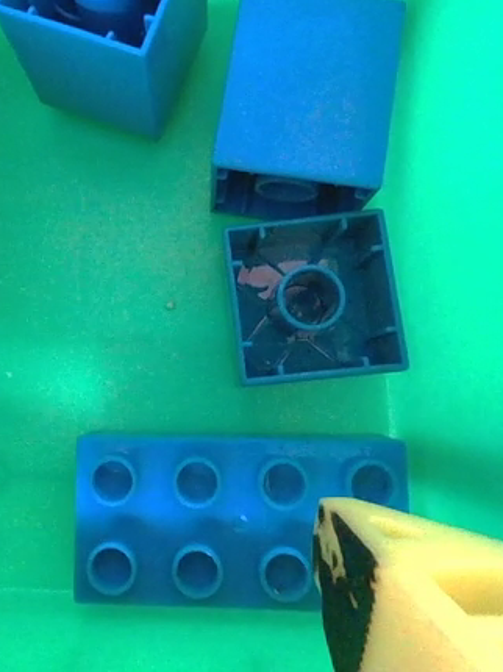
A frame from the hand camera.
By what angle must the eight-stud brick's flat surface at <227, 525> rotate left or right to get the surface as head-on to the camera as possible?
turn it left by 3°
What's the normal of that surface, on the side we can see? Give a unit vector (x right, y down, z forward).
[0.09, -0.14, -0.99]
